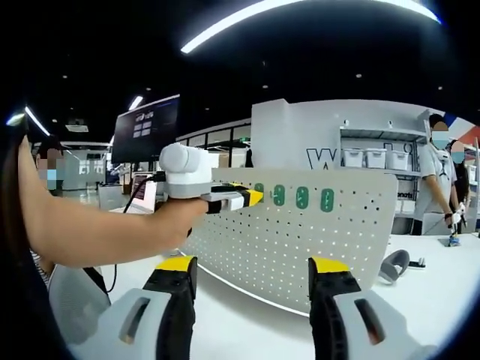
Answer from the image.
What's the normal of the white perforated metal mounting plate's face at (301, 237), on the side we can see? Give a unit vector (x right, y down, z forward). (-0.63, 0.02, -0.78)
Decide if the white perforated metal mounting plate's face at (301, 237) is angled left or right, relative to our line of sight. left
